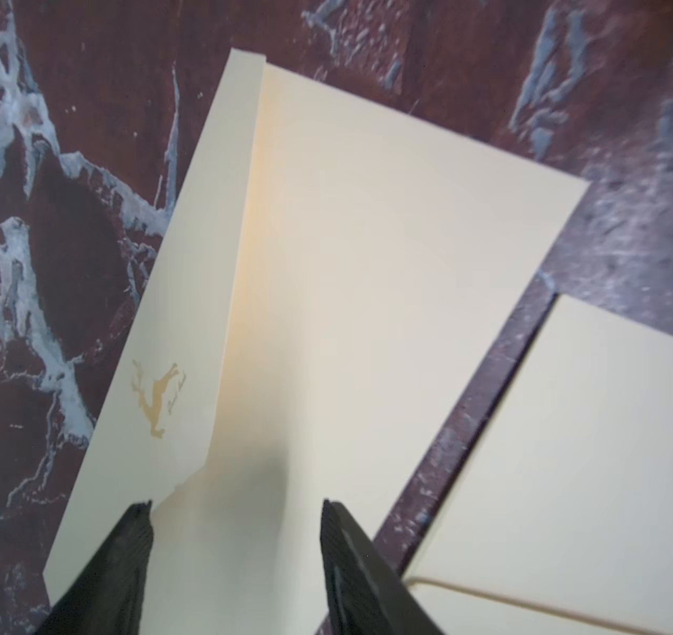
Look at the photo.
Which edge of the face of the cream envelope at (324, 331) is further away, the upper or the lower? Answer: the lower edge
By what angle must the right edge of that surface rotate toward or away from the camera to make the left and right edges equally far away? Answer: turn it away from the camera by 3°
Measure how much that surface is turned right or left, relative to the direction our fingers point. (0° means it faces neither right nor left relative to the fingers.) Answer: left by 18°
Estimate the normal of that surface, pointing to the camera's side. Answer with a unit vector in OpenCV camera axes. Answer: x=-0.01, y=0.11, z=-0.99
